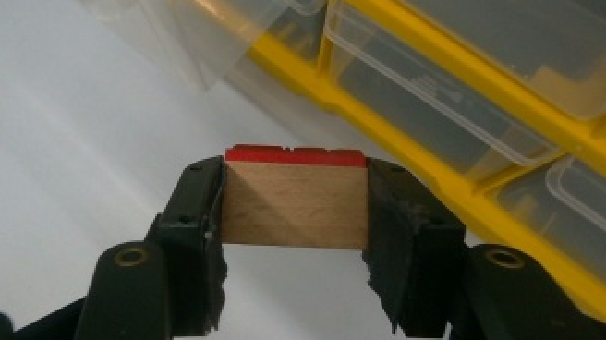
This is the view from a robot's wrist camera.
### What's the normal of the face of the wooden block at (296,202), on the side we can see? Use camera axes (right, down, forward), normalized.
x=0.10, y=0.23, z=-0.97

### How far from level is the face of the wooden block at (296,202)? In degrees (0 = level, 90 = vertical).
30°

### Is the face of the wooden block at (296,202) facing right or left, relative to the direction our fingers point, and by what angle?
1° left

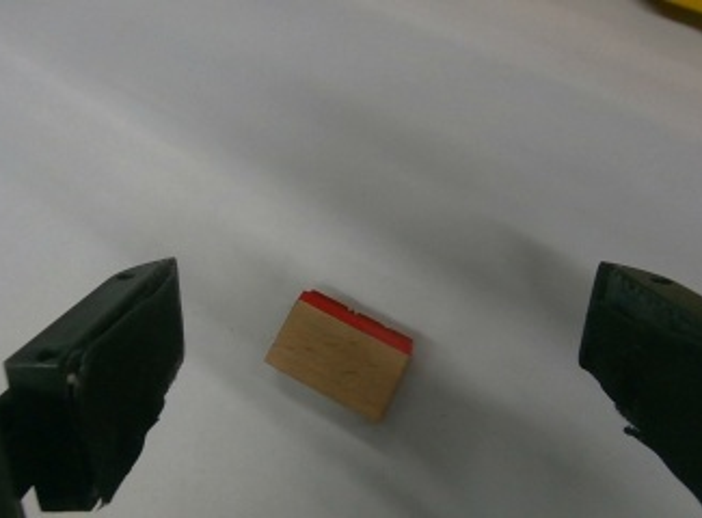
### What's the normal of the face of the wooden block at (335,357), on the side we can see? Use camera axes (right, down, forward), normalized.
x=-0.11, y=-0.26, z=-0.96

